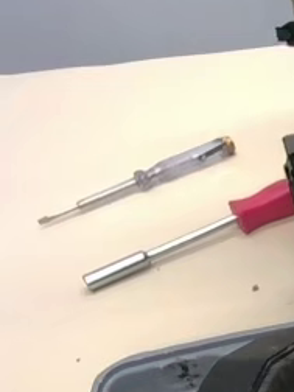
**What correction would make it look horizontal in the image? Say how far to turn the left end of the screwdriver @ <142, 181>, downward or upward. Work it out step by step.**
Ends: left <39, 223>; right <233, 144>
Result: Turn it up by 22°

